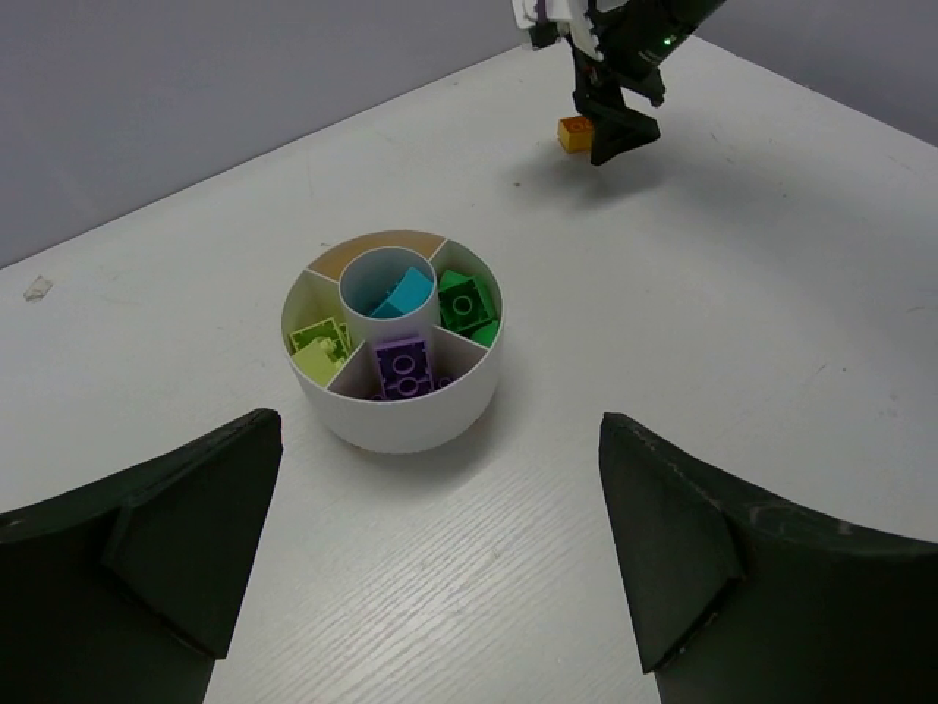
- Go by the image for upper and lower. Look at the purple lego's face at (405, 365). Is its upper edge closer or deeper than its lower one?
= Closer
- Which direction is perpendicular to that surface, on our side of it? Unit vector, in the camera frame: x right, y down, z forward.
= [0.08, 0.45, -0.89]
